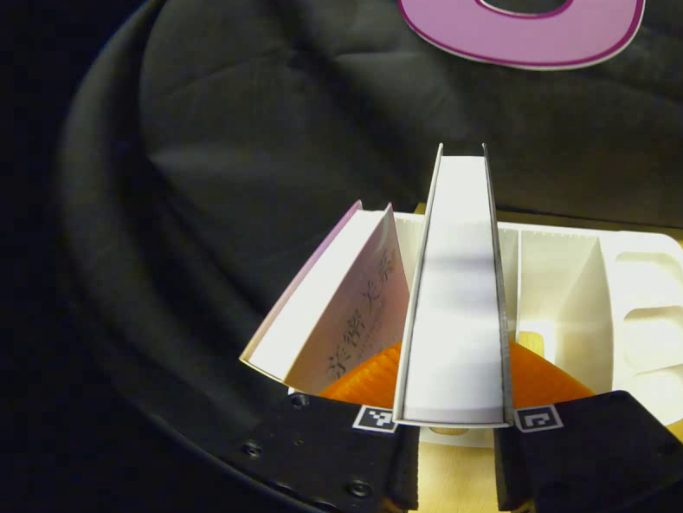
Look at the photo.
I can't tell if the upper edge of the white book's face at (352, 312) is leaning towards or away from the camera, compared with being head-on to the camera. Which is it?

towards

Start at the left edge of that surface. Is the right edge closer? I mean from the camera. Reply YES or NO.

NO

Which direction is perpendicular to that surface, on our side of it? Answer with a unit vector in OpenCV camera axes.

[0.82, 0.07, -0.57]

